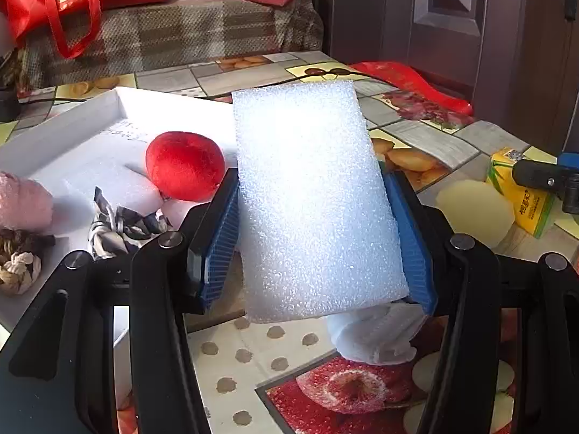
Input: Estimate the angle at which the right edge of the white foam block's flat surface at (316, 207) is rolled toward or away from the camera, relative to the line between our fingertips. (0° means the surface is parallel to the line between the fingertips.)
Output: 0 degrees.
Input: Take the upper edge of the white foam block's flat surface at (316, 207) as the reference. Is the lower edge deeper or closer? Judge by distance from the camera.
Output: Closer.
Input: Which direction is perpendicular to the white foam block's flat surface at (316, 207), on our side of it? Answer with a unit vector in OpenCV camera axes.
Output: x=-0.05, y=-0.25, z=-0.97
